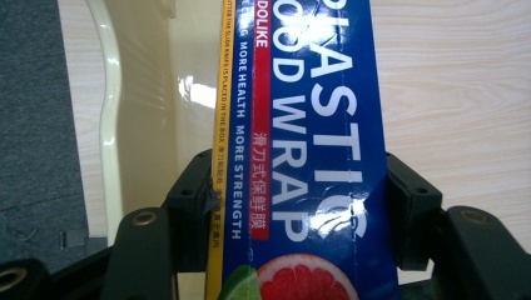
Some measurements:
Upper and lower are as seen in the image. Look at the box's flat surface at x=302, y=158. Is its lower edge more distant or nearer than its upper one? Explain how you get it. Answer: Normal (right, down, forward): x=0.05, y=-0.27, z=-0.96
Result: nearer
